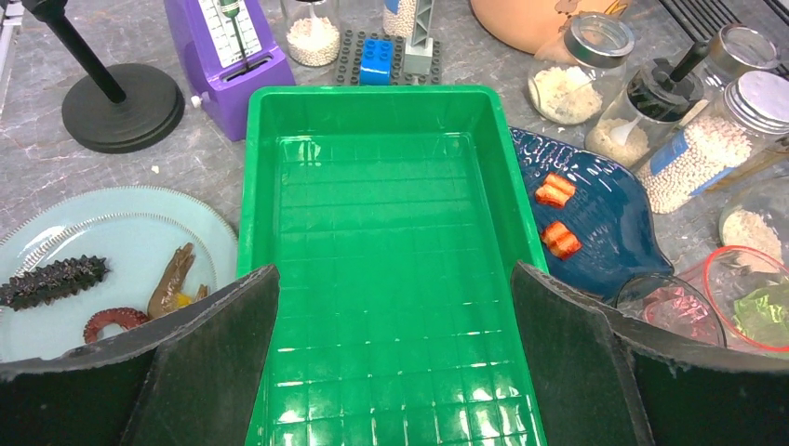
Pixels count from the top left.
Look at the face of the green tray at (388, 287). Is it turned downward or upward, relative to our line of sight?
up

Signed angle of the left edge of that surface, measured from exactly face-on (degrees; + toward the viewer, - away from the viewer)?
4

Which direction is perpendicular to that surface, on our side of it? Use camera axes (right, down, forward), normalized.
[0.09, -0.44, -0.89]

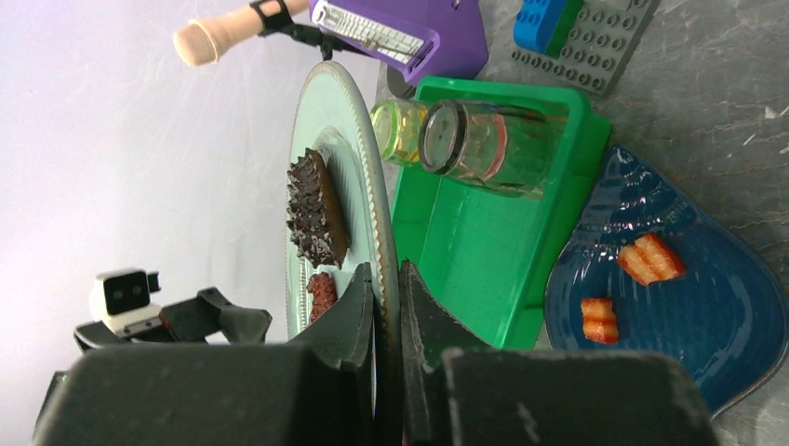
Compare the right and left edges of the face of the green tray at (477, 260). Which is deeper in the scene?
left

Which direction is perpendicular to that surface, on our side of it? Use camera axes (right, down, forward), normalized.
[-0.87, -0.05, -0.49]

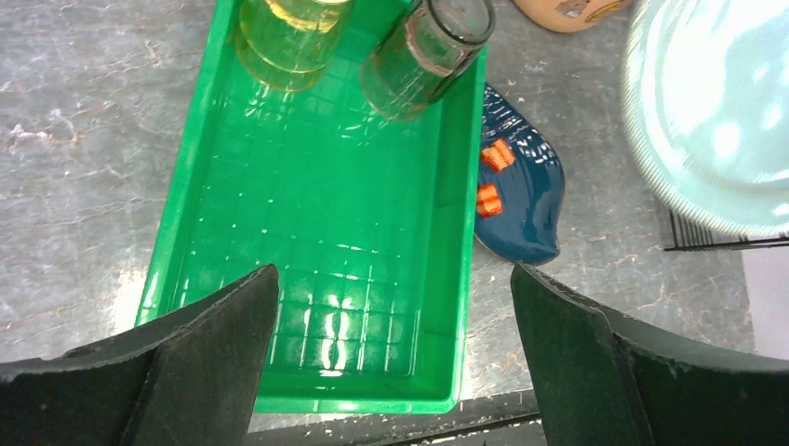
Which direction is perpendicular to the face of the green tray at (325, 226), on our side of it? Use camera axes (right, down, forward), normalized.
[0.43, -0.15, -0.89]

